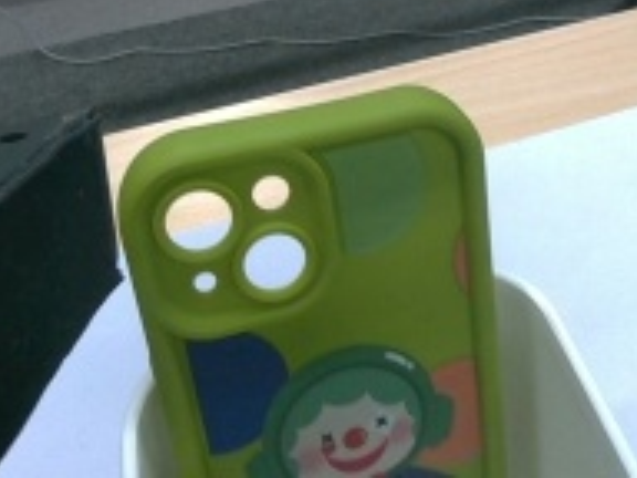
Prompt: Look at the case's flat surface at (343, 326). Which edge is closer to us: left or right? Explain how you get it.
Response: Normal (right, down, forward): (0.22, 0.46, -0.86)
Result: The left edge

